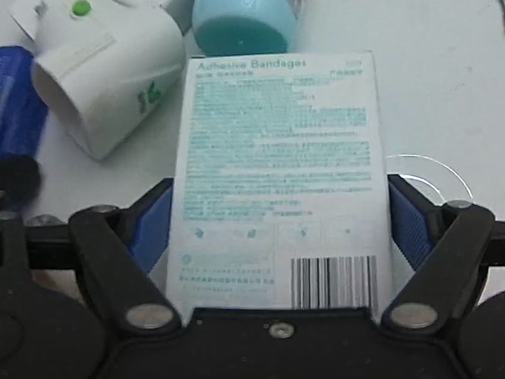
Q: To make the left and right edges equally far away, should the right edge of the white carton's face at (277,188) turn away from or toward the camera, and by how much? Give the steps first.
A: Normal (right, down, forward): [-0.10, -0.31, -0.95]
Result: Turn it away from the camera by 3 degrees
